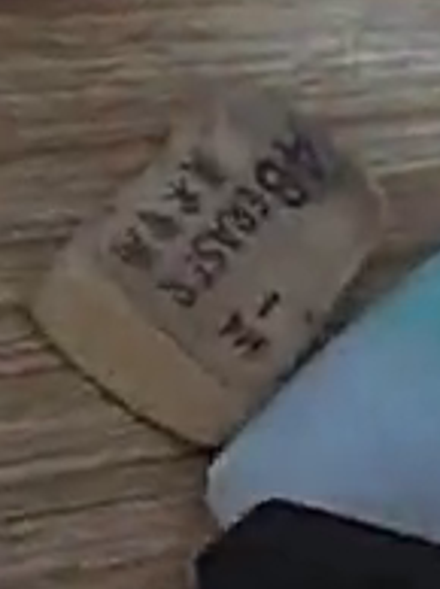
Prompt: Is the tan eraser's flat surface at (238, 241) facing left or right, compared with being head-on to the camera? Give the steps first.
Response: Normal (right, down, forward): [0.44, -0.57, -0.69]
Result: Right.

